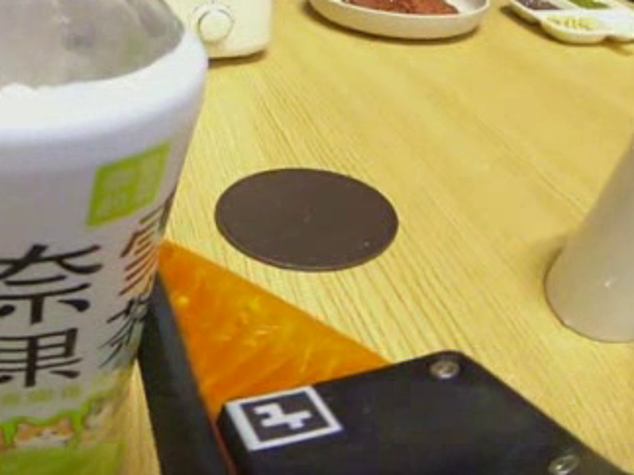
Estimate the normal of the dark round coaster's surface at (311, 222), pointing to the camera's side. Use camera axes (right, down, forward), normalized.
[0.13, -0.69, -0.72]
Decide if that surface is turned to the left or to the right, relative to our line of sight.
right
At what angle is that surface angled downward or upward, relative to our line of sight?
up by 45 deg
